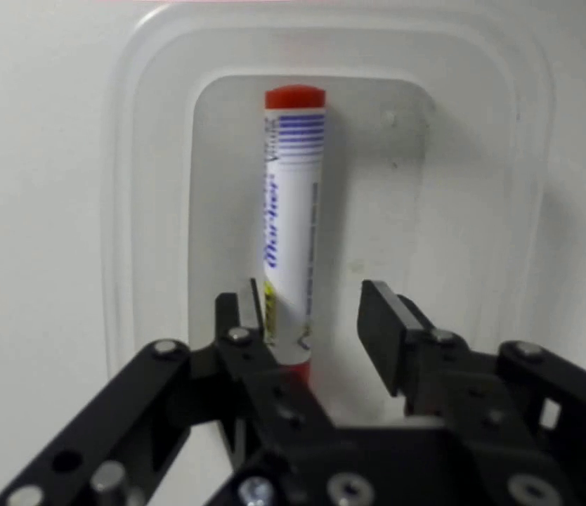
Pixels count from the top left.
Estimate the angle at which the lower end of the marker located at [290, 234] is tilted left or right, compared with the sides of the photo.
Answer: left by 3°
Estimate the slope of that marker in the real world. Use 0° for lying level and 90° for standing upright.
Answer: 2°
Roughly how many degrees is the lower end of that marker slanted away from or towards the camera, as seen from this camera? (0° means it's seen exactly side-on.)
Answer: away by 15°
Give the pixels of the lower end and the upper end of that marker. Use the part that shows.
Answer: [282, 378] and [297, 85]
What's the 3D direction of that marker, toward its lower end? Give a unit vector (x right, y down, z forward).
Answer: x=-0.05, y=0.96, z=0.27
